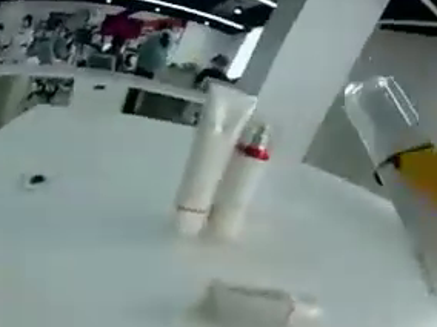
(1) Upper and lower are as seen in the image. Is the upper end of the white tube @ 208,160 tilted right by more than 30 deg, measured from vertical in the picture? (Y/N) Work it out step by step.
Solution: Ends: upper 234,88; lower 184,234
Result: N
